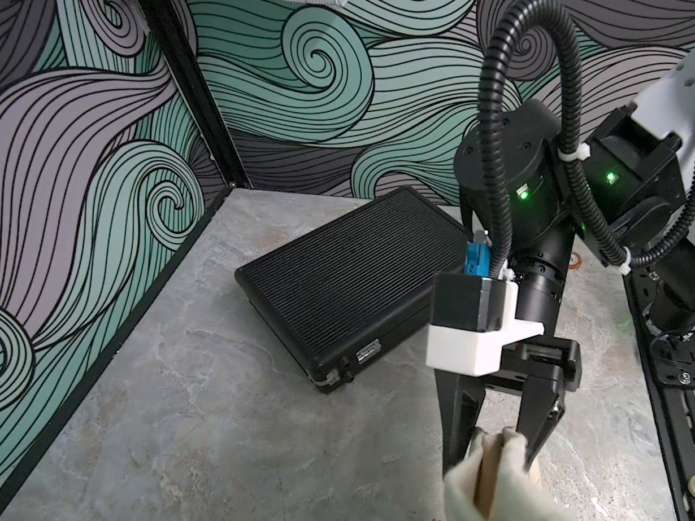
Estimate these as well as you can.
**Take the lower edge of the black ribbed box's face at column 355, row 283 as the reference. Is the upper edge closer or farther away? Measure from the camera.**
Farther away

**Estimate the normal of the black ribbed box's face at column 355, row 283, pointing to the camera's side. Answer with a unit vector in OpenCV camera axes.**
(-0.21, -0.72, -0.66)

